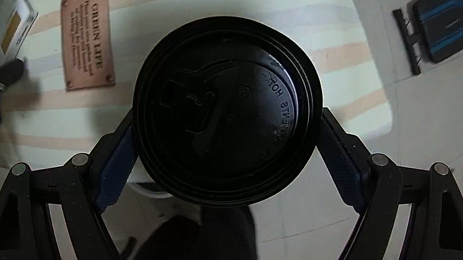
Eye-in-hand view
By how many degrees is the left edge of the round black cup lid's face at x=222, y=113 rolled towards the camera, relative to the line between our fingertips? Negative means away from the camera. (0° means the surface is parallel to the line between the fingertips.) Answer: 0
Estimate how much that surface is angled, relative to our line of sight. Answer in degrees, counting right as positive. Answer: -2
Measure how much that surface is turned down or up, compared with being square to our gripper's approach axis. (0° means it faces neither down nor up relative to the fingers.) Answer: 19 deg up
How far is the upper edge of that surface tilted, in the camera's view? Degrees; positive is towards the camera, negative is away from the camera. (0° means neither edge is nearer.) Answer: 12
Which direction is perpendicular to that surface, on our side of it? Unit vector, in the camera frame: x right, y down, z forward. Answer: [0.01, 0.27, -0.96]
